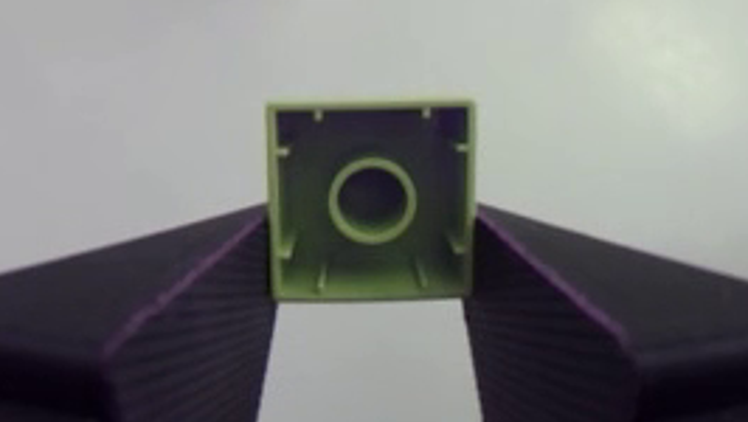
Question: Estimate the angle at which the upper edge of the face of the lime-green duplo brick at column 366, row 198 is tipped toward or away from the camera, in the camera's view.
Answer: Toward the camera by 6°.

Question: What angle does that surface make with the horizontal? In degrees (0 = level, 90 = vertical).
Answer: 22°.

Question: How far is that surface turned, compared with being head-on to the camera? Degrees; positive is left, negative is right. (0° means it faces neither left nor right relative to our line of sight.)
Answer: 1

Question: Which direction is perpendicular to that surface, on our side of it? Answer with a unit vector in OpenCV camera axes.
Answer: x=-0.01, y=0.13, z=-0.99

